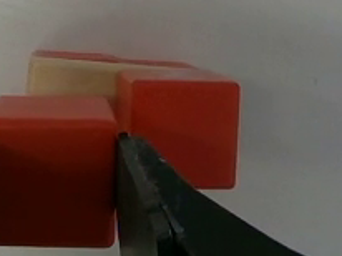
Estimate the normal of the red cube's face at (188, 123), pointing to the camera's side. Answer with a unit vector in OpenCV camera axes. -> [0.19, 0.17, -0.97]
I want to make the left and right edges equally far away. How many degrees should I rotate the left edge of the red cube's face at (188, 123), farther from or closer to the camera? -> turn it 13° farther from the camera
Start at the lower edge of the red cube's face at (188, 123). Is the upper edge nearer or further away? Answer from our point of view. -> nearer
